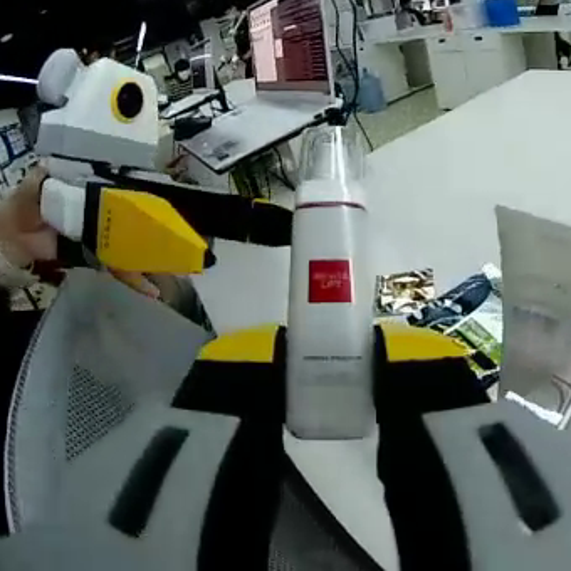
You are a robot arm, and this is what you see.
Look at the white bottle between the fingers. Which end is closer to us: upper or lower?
The lower end.

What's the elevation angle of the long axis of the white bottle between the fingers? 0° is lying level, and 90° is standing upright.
29 degrees.

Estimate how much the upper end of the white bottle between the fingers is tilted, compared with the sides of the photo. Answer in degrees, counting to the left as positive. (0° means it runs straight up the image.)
-1

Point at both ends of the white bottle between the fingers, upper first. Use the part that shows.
335,128 and 327,439

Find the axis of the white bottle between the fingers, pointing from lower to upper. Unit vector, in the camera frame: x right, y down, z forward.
[0.08, -0.95, 0.30]

